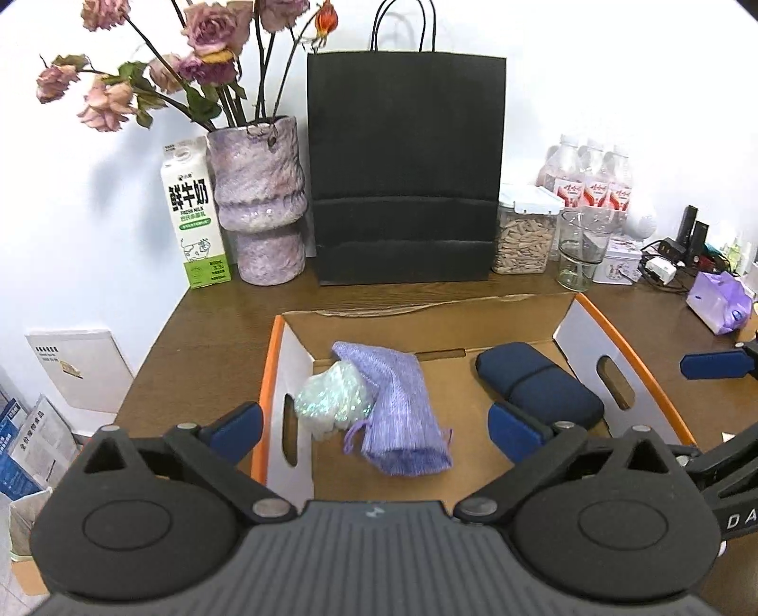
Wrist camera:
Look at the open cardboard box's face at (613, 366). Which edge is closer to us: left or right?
Right.
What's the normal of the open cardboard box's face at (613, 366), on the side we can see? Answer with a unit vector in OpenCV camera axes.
[-0.97, -0.10, -0.20]
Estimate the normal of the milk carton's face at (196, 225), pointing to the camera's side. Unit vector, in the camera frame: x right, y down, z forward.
[0.30, 0.52, -0.80]
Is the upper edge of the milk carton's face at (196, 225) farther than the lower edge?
No.
